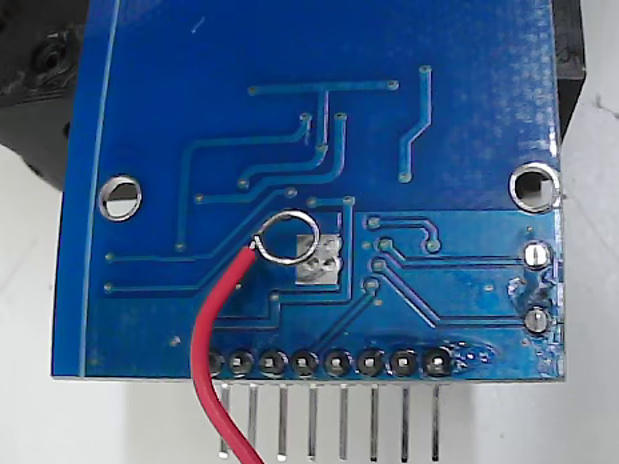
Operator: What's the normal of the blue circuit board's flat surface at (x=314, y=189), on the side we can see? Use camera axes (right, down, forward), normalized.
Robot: [-0.13, -0.21, -0.97]
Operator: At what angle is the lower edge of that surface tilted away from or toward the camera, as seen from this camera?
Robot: 15 degrees toward
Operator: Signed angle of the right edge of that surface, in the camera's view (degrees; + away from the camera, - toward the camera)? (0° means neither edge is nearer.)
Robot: -7
